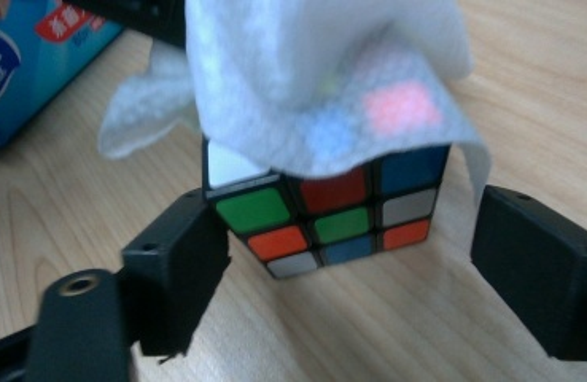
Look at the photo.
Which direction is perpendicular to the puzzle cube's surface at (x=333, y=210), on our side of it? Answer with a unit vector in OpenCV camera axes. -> [0.16, 0.78, -0.61]
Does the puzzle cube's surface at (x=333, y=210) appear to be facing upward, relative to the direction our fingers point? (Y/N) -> N
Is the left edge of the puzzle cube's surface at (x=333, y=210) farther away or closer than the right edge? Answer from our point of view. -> Closer.
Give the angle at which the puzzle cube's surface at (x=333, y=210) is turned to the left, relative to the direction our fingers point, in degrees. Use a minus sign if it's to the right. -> -14
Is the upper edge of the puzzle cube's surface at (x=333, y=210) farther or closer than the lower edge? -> Closer.
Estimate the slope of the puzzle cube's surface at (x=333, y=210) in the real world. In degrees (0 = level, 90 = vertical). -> 86°.
